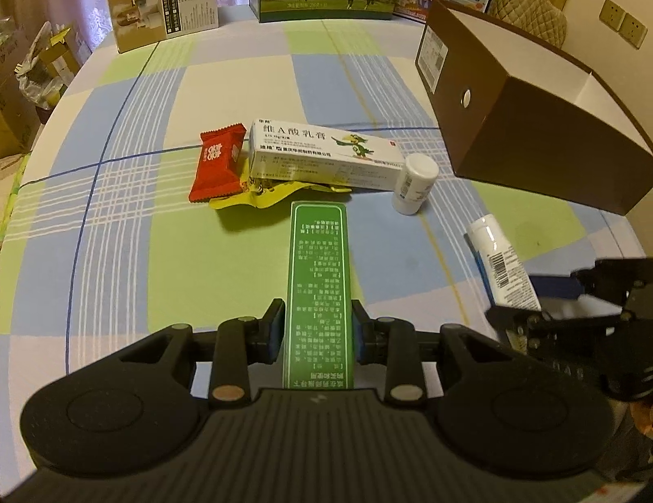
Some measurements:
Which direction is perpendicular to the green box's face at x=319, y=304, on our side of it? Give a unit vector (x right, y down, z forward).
[0.06, -0.50, -0.87]
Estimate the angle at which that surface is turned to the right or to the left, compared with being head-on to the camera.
3 degrees right
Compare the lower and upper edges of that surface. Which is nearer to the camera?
Lower
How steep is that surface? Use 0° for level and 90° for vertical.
4 degrees
